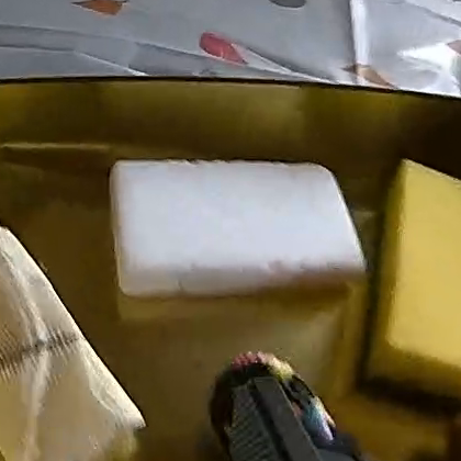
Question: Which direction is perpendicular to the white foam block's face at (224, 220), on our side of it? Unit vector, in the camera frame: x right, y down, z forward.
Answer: (0.22, -0.60, -0.77)

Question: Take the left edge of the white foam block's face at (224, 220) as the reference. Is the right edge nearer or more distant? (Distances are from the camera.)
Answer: more distant

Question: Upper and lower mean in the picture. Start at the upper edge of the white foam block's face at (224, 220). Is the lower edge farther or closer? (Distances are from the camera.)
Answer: closer

